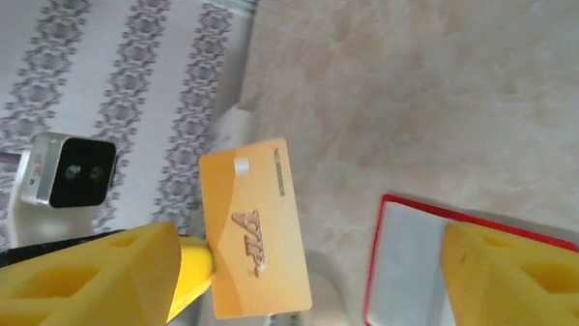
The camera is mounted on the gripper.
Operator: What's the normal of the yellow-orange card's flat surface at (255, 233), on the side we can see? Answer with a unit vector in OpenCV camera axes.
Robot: [-0.32, -0.06, -0.95]
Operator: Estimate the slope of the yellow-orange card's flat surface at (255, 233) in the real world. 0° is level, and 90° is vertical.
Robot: 45°.
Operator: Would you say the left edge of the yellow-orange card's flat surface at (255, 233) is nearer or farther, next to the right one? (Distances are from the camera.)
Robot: Farther.
